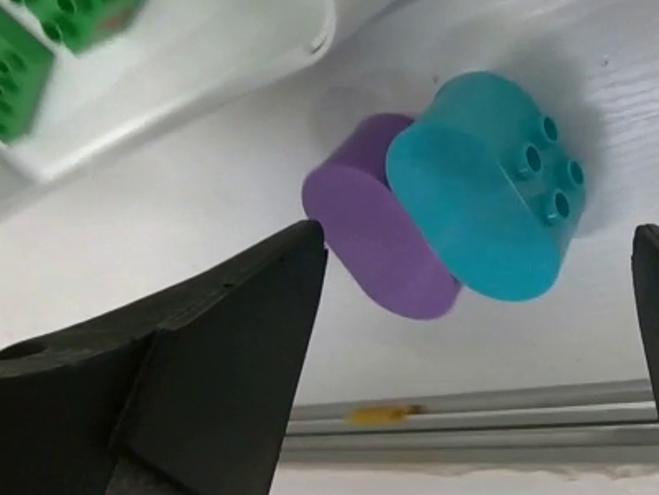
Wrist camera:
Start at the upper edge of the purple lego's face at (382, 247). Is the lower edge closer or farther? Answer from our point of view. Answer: farther
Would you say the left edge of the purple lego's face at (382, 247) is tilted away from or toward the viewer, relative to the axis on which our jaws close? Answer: away
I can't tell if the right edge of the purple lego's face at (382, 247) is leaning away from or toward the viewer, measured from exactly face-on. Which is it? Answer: toward
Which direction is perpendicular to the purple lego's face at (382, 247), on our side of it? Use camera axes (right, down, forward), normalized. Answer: [-0.52, 0.62, -0.58]
